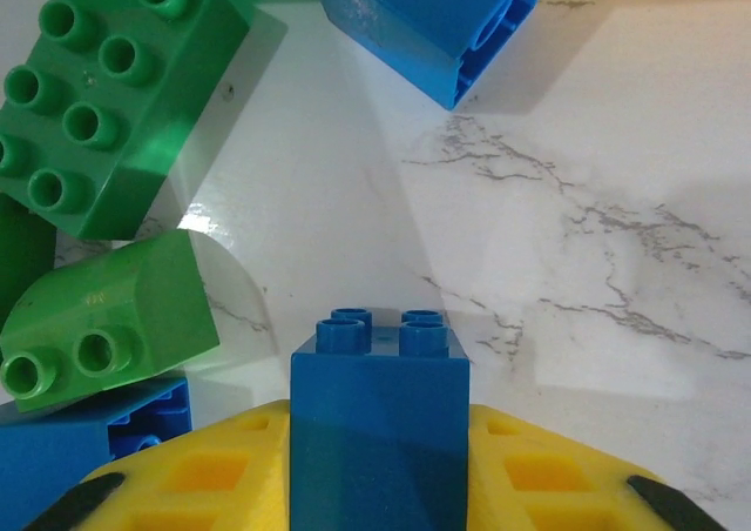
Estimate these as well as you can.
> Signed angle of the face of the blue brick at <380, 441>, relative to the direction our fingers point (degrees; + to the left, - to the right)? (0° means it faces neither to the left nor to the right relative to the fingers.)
5
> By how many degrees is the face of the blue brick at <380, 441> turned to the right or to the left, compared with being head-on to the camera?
Left by 5 degrees
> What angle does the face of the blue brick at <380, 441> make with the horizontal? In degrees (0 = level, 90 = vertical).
3 degrees
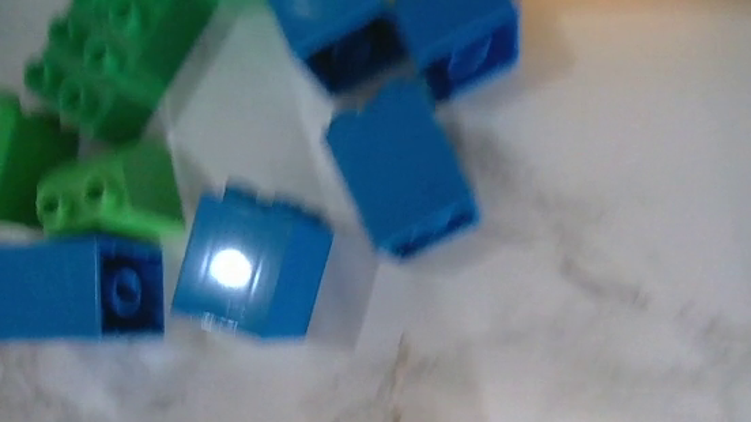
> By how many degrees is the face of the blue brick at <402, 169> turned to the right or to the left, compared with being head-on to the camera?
Left by 14 degrees
